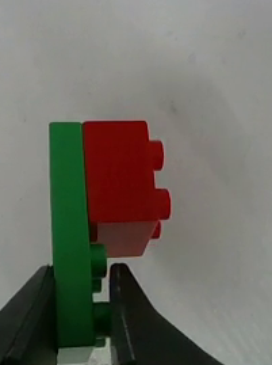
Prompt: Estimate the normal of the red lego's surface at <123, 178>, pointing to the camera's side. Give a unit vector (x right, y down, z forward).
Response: (0.12, -0.43, -0.90)

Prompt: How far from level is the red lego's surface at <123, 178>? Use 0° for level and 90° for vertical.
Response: 32°

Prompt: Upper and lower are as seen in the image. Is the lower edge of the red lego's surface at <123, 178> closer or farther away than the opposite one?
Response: Closer

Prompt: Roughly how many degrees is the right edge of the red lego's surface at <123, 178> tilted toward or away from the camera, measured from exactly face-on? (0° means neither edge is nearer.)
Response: 6° away from the camera

